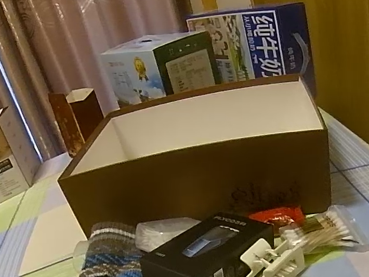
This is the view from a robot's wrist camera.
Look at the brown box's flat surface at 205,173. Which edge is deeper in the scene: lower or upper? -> the lower edge
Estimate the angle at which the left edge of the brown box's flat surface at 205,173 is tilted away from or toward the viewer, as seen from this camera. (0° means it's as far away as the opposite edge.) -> 5 degrees away from the viewer
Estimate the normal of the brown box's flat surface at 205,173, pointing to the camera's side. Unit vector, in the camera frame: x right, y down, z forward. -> [-0.12, 0.42, -0.90]
